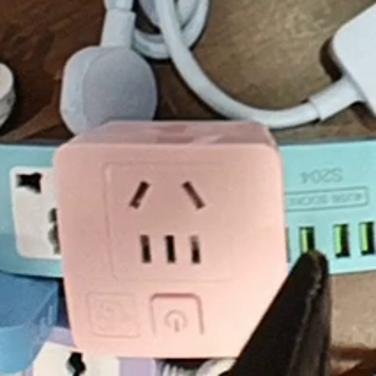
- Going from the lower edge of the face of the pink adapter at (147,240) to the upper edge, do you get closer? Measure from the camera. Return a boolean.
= true
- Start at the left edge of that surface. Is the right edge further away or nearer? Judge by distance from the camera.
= nearer
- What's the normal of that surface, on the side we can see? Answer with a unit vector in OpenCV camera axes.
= x=-0.09, y=0.18, z=-0.98
